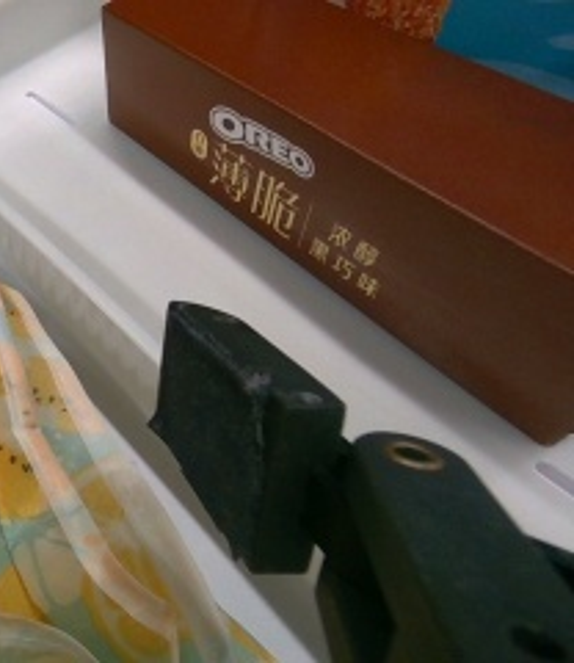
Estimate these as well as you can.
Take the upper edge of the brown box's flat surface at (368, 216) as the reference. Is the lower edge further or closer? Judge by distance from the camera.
Further
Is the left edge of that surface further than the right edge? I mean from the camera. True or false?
True
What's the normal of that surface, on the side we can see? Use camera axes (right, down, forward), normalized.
[-0.68, 0.54, -0.50]
